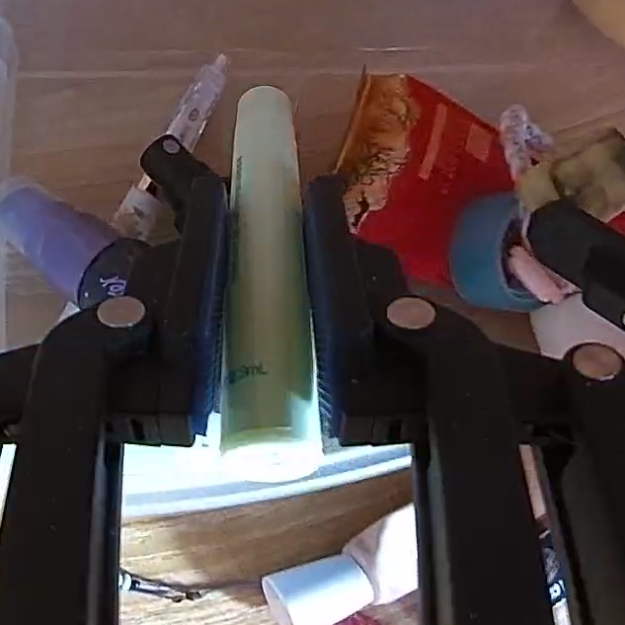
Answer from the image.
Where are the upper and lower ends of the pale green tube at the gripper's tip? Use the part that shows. (264, 87) and (270, 482)
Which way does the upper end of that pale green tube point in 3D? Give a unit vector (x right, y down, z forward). [-0.06, -0.83, 0.55]
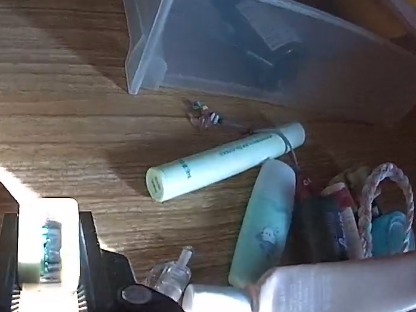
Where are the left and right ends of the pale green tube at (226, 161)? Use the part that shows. (147, 190) and (304, 129)
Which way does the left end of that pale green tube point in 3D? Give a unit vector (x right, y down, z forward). [-0.75, 0.25, -0.62]
